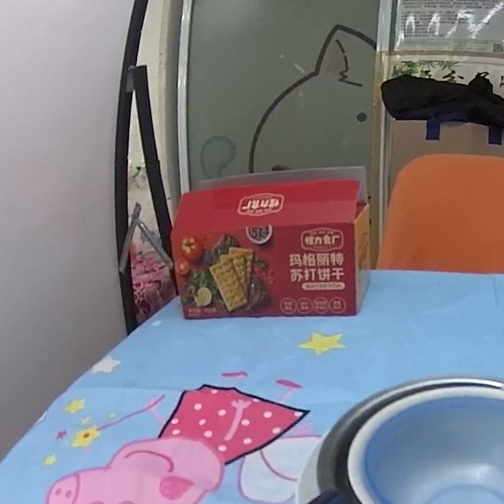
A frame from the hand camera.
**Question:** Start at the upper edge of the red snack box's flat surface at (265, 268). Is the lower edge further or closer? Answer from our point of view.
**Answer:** Further.

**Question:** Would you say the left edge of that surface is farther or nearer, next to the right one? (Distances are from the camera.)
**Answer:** Farther.

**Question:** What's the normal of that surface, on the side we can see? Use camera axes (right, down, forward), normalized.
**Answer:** (-0.35, 0.25, -0.90)

